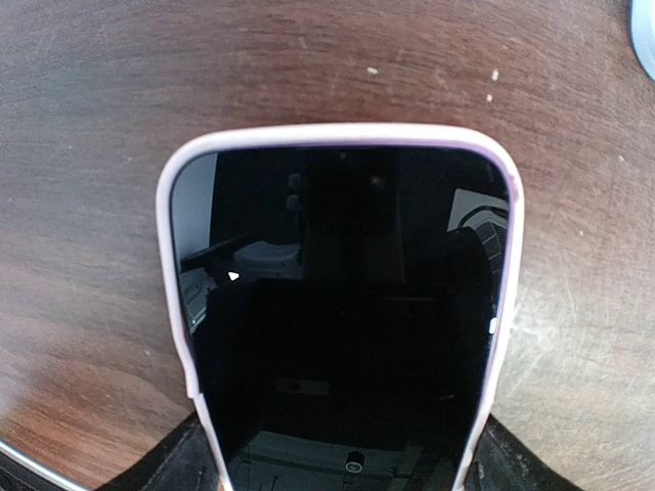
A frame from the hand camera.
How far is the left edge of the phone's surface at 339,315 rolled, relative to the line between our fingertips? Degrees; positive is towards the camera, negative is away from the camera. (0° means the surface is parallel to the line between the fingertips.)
-1
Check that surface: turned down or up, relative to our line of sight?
Down
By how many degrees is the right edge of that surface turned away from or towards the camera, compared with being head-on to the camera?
Towards by 2°
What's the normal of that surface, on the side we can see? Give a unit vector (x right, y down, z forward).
[-0.06, 0.17, -0.98]
